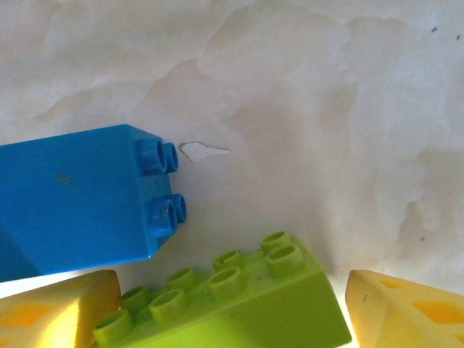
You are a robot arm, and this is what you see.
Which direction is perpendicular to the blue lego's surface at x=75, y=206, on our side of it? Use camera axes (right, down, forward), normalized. x=0.00, y=0.03, z=-1.00
